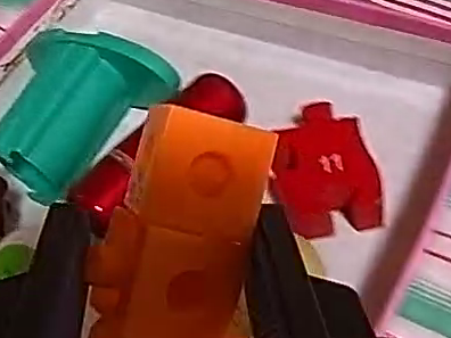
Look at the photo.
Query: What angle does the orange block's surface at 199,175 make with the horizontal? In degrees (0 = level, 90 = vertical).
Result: 40°.
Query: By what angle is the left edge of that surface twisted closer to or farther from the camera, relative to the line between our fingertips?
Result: Closer to the camera by 2°.
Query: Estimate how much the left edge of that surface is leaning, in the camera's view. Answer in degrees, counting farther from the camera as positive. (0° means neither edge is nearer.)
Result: -5
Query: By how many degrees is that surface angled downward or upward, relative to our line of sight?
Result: Downward by 2°.
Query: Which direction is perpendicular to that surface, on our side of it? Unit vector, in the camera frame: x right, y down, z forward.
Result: [0.13, 0.03, -0.99]
